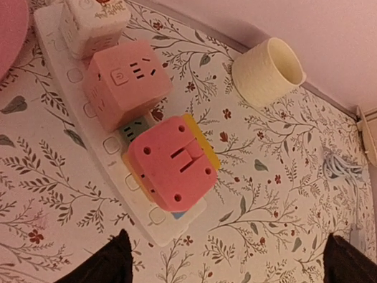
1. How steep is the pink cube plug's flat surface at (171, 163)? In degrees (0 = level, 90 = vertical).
3 deg
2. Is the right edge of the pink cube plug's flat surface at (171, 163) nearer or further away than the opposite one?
further away
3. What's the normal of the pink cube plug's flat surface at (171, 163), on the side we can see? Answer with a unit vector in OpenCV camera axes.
[0.54, -0.26, -0.80]
